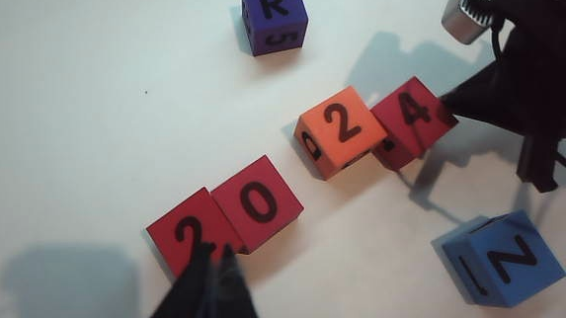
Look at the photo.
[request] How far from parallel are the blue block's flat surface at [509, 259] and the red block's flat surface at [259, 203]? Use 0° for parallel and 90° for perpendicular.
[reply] 2°
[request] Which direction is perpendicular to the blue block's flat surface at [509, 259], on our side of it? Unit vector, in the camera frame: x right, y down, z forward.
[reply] [0.06, -0.26, -0.96]
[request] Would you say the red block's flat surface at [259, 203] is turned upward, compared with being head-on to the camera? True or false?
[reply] true
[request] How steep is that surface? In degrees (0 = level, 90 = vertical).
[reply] 0°
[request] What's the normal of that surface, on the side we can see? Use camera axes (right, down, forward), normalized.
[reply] [0.08, -0.24, -0.97]
